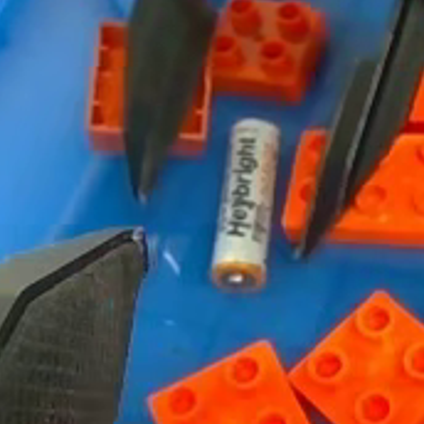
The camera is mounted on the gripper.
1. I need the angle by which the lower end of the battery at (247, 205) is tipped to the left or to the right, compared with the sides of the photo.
8 degrees left.
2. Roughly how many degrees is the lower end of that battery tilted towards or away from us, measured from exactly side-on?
32 degrees towards.
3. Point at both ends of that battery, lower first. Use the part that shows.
(234, 290) and (259, 120)
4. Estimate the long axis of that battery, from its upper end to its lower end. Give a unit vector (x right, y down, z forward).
x=-0.14, y=0.84, z=-0.52
